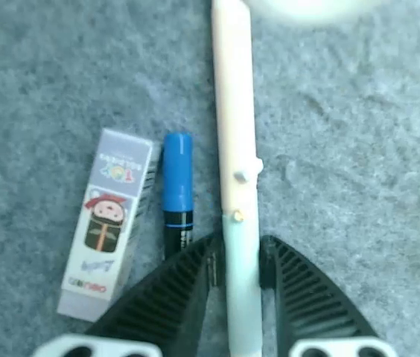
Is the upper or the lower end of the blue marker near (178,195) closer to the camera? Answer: The upper end.
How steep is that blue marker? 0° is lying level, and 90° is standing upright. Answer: 3 deg.
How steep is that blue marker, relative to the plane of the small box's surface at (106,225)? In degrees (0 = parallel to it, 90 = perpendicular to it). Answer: 4 deg.
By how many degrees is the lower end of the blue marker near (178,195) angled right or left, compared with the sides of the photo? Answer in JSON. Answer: {"direction": "none", "degrees": 0}
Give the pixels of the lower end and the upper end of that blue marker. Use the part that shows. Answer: (177,258) and (178,132)
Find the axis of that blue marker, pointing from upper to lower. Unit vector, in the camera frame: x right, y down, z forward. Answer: (-0.02, 0.99, 0.16)
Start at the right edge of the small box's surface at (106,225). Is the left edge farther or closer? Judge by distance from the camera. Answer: Farther.
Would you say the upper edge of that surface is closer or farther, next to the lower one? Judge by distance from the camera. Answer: Closer.
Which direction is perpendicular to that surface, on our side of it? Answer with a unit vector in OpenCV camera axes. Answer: (-0.08, 0.09, -0.99)
